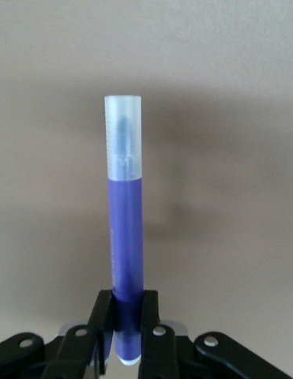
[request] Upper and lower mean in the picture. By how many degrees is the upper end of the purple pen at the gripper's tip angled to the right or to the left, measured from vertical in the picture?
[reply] To the left by 1 deg.
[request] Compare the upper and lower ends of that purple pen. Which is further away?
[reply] The lower end.
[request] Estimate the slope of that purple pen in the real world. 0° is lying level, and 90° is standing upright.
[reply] 15 deg.
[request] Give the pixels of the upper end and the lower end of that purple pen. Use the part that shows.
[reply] (x=123, y=95) and (x=129, y=365)
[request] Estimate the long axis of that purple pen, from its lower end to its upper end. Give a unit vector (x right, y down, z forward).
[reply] (-0.01, -0.99, -0.17)
